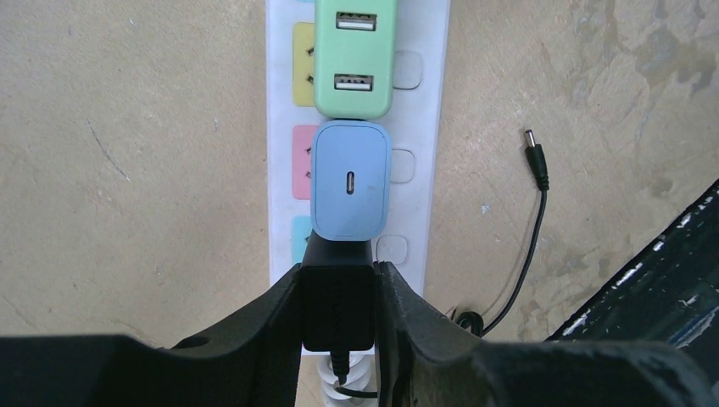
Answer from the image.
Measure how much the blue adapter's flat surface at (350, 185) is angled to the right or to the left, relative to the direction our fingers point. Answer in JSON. {"direction": "right", "degrees": 4}
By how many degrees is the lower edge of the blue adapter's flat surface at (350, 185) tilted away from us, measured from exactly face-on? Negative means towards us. 7
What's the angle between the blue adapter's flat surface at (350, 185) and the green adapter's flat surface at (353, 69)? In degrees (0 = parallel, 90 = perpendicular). 6°.
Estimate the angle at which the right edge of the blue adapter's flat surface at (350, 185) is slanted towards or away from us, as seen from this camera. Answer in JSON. {"direction": "away", "degrees": 1}
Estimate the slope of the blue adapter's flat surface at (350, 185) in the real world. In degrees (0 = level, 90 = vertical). 5°.
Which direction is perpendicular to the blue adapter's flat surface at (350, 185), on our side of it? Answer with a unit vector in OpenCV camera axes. (0.05, 0.17, -0.98)
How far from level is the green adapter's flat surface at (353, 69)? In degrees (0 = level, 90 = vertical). 6°.
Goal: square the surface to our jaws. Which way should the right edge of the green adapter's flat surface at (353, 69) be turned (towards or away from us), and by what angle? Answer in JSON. {"turn": "away", "degrees": 2}
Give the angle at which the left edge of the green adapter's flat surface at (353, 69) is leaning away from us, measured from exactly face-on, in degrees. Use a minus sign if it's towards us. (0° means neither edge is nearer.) 3
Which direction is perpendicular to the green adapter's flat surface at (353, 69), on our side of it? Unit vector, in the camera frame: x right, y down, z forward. (-0.04, 0.23, -0.97)
